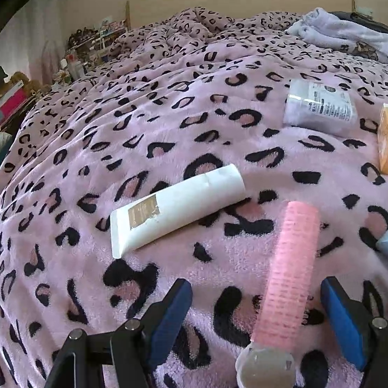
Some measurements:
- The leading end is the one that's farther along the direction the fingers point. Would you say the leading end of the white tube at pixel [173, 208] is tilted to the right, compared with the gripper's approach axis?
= yes
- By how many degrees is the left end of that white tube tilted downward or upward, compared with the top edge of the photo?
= 24 deg down
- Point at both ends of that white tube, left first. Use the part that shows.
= [105, 241] and [242, 179]
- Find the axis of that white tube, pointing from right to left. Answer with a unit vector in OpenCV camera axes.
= (-0.92, 0.38, 0.05)
